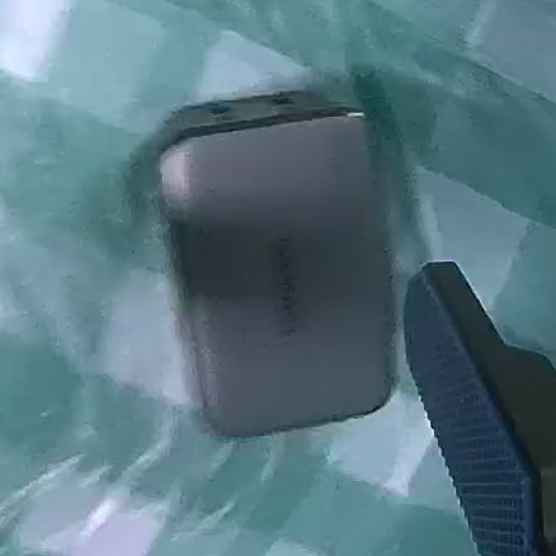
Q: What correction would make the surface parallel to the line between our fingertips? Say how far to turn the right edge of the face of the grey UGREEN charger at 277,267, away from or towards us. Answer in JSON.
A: {"turn": "towards", "degrees": 4}
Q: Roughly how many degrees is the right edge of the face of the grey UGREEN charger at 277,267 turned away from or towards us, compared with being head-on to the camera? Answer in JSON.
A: {"direction": "away", "degrees": 10}
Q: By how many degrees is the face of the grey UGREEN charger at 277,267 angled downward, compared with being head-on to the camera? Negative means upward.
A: 18
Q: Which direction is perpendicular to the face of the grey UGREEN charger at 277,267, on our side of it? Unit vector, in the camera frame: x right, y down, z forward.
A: x=0.16, y=0.32, z=-0.93
